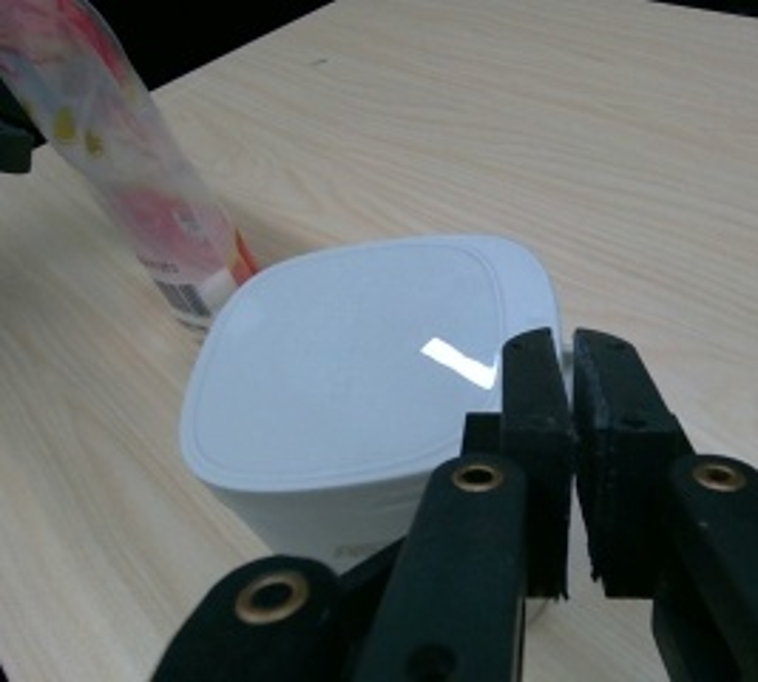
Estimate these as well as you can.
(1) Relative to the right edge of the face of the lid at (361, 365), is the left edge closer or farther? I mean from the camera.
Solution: Farther
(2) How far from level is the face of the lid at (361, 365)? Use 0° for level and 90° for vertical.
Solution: 2 degrees
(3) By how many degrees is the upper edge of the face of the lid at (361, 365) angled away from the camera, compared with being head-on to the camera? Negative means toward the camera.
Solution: 40
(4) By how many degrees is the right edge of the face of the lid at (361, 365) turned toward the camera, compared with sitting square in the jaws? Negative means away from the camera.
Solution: 7
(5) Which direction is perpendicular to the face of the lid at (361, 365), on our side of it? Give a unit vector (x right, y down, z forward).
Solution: (-0.26, -0.64, -0.72)
